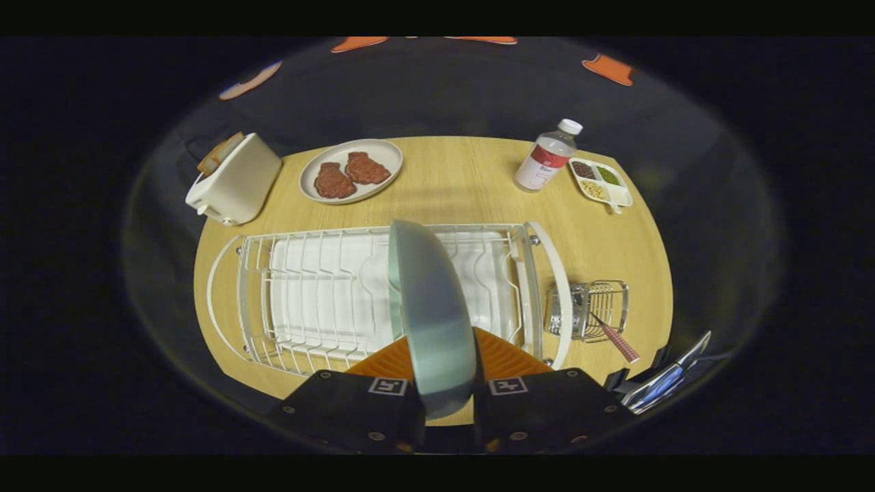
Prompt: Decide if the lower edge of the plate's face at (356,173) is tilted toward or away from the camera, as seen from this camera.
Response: toward the camera

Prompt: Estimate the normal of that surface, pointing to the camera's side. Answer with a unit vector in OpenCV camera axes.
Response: (-0.01, -0.29, -0.96)

